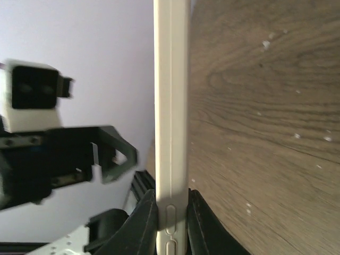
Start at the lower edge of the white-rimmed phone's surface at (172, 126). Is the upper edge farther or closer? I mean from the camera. Closer
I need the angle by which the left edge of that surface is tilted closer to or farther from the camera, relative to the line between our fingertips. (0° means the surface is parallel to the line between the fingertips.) Closer by 5°
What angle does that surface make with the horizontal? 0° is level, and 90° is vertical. 73°
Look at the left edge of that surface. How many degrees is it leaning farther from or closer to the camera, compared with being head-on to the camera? Closer by 5°
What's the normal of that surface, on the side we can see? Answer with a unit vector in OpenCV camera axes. x=0.08, y=0.20, z=-0.98
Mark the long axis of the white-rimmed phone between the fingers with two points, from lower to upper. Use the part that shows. (171, 254) and (171, 0)
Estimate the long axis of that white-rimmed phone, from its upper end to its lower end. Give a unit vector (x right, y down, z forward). x=0.00, y=0.98, z=0.20
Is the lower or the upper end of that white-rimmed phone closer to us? Upper
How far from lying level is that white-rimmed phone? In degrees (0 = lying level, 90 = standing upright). 19°
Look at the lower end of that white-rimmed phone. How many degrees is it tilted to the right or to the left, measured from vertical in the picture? 0°
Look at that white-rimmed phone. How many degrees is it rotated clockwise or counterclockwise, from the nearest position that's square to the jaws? 0°
